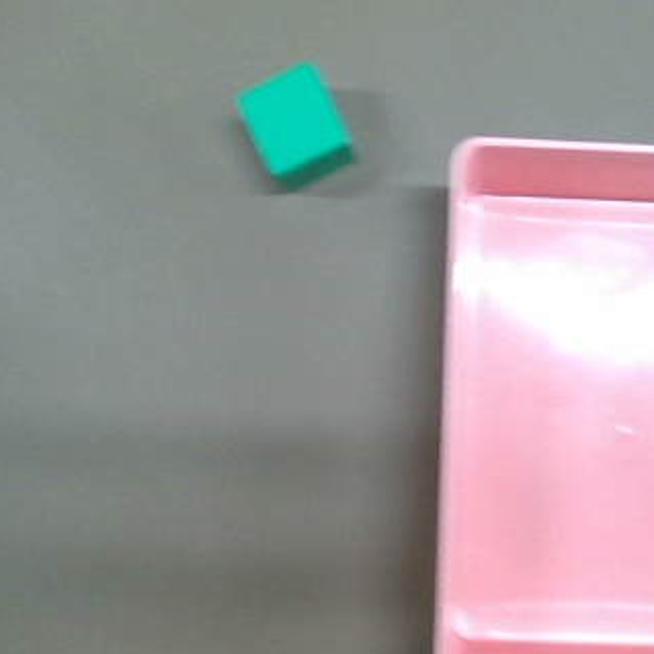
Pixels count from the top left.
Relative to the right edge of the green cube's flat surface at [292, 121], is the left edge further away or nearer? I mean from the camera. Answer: further away
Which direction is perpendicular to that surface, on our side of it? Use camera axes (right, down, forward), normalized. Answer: x=-0.16, y=0.01, z=-0.99
